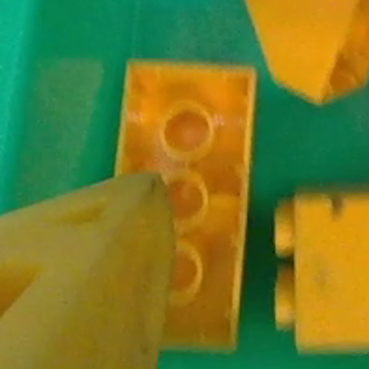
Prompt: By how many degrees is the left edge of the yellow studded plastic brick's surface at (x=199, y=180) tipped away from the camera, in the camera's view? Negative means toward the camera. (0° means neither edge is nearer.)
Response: 5

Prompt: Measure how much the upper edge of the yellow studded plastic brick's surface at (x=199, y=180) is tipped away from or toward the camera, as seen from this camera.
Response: 5° toward.

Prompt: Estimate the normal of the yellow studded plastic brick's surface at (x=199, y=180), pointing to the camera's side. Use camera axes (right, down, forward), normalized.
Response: (-0.11, 0.09, -0.99)

